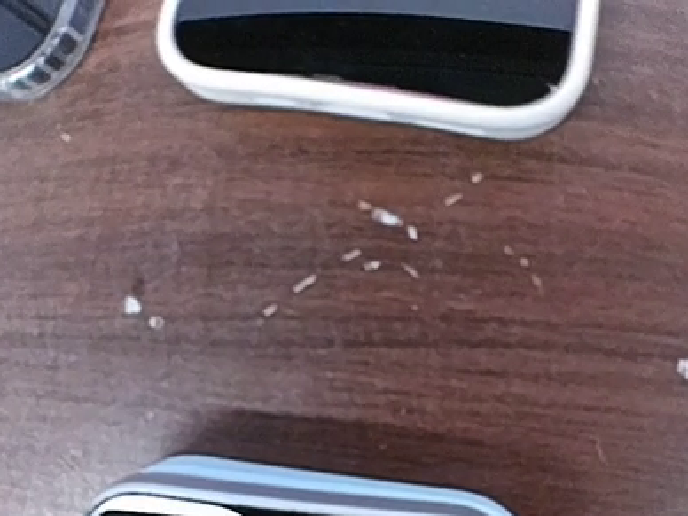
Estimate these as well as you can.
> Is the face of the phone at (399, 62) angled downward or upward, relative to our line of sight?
upward
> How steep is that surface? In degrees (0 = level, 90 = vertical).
2 deg
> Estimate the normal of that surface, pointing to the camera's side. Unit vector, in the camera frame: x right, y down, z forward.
x=-0.12, y=-0.11, z=-0.99
